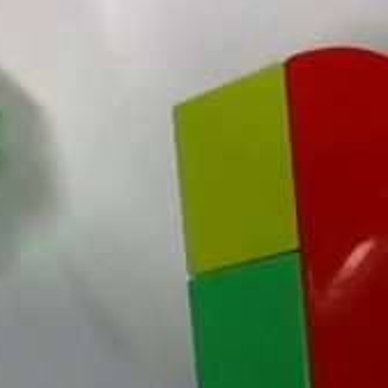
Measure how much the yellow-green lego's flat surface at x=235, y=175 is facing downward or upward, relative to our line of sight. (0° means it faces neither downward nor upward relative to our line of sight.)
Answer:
8 degrees up
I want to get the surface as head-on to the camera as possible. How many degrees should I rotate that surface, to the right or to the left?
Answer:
Turn it 29 degrees right
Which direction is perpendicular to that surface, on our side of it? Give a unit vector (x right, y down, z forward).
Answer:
[-0.50, -0.11, -0.86]
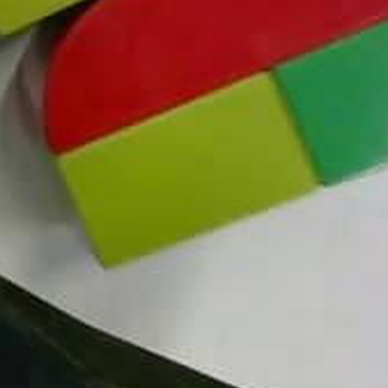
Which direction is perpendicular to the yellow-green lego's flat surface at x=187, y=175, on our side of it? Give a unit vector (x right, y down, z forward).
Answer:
[0.28, 0.18, -0.94]
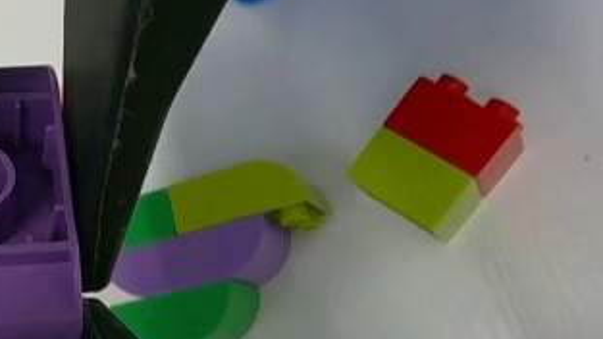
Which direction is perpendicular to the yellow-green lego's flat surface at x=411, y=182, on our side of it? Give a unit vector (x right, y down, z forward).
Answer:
[-0.25, -0.19, -0.95]
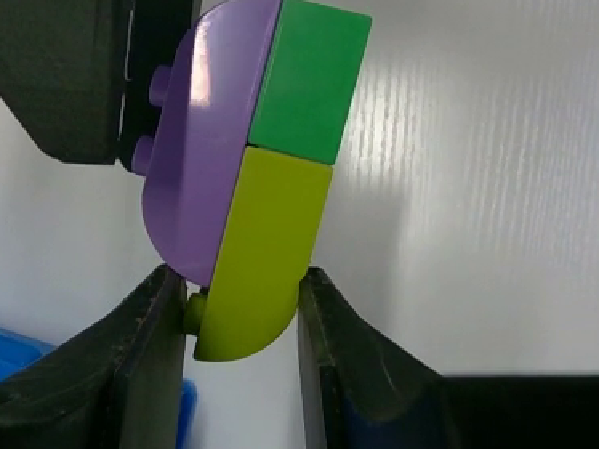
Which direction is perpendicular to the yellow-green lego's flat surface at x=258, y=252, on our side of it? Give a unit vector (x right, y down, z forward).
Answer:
[0.08, 0.14, -0.99]
